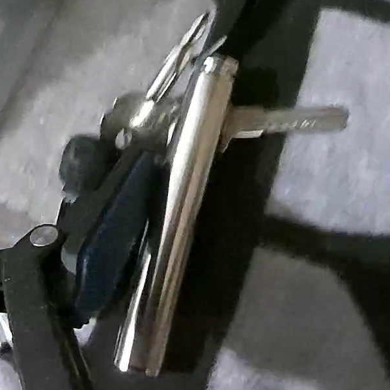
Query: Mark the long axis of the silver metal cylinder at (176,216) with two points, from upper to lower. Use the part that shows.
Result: (223,55) and (137,375)
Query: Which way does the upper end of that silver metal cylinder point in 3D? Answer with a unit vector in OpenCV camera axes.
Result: (0.26, -0.95, 0.15)
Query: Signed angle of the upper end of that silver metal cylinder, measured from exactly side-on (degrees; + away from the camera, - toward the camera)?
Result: 6
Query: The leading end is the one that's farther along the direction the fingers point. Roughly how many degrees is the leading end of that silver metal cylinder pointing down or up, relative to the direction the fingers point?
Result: up by 44°
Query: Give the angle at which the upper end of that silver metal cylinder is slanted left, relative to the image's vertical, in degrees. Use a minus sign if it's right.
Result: -15
